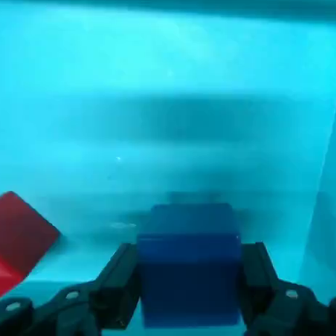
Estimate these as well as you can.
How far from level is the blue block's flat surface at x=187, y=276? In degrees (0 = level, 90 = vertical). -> 11°
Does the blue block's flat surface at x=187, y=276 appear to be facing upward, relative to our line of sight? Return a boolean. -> false
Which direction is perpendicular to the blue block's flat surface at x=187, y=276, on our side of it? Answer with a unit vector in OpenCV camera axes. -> [-0.13, 0.19, -0.97]
